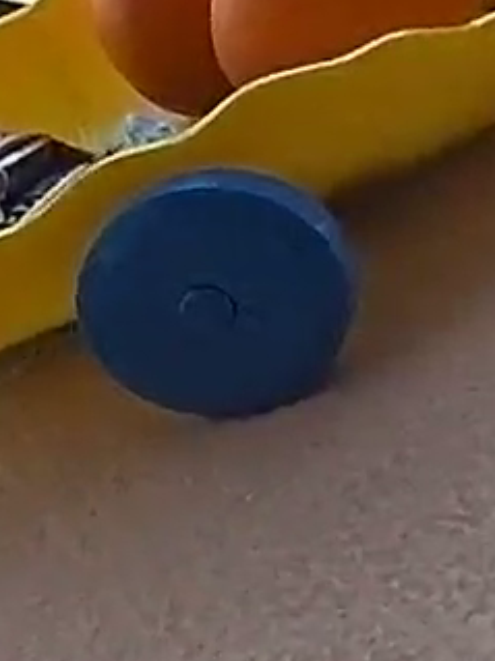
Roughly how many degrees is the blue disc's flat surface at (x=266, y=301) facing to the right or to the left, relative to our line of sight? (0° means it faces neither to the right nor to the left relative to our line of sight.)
11 deg left
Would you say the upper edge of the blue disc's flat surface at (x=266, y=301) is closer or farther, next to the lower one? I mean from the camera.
closer
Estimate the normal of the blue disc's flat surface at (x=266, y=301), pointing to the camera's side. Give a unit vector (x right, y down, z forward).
(-0.18, 0.39, -0.90)
